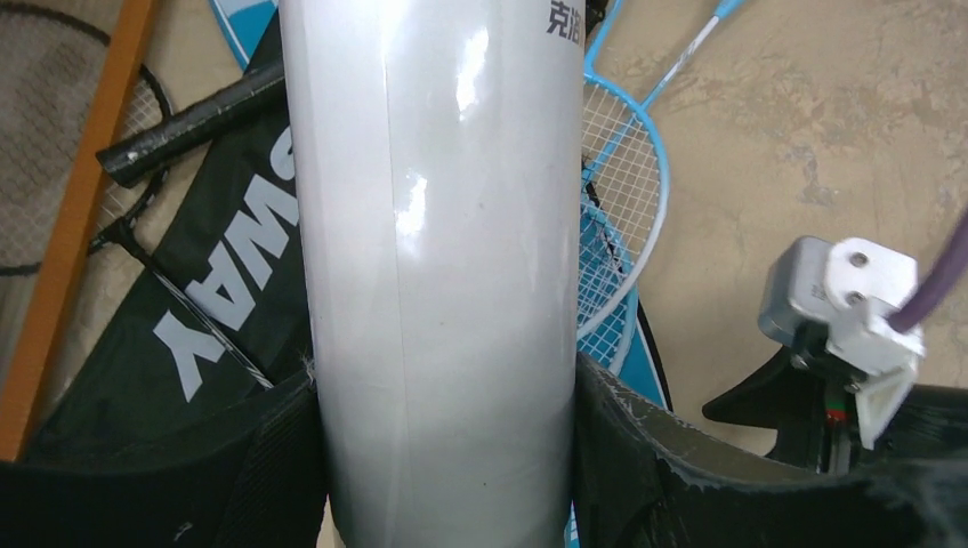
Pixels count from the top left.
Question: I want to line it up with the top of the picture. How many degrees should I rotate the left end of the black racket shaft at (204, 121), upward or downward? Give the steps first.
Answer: Ends: left (108, 173); right (290, 73)
Result: Turn it 29° up

